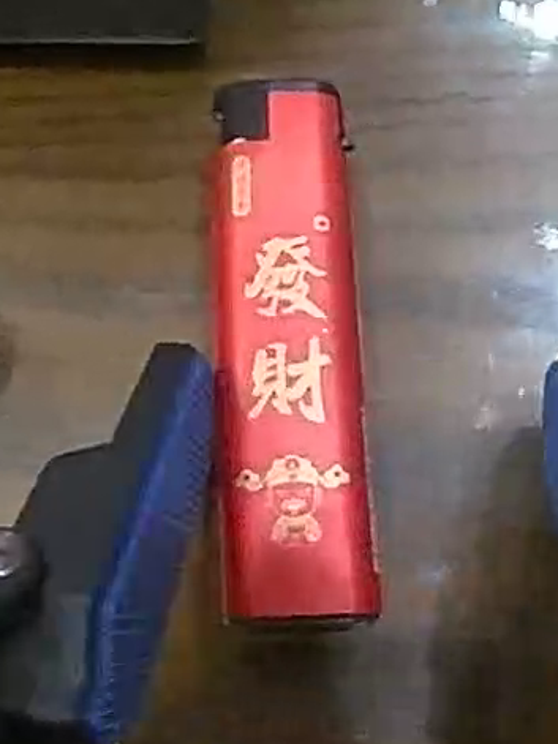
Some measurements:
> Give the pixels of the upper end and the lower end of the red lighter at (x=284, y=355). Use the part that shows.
(x=272, y=80) and (x=301, y=628)
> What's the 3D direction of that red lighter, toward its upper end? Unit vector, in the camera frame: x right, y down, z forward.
x=-0.04, y=-0.94, z=0.35
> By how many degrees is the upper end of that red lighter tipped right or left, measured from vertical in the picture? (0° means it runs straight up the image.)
3 degrees left
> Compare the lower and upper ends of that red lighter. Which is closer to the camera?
Lower
